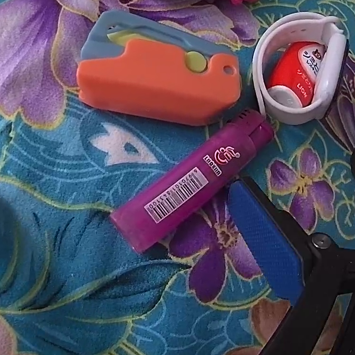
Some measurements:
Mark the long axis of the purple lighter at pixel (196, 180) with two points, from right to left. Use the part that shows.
(264, 116) and (123, 236)
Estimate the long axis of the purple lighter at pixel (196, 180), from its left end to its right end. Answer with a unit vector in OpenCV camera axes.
x=0.74, y=-0.60, z=0.30
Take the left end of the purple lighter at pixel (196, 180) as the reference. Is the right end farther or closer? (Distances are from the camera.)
farther
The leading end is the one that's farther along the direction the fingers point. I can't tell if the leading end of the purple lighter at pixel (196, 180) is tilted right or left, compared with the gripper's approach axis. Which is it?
right
